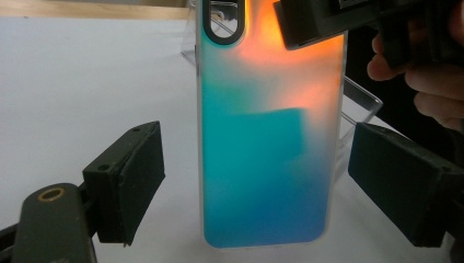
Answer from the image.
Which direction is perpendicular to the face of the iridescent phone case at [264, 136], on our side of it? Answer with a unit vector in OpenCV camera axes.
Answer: x=0.10, y=0.22, z=-0.97
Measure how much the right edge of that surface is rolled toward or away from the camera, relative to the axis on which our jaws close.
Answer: away by 5°
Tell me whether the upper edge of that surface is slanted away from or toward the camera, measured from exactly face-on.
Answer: toward
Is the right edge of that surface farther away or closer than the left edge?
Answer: farther away
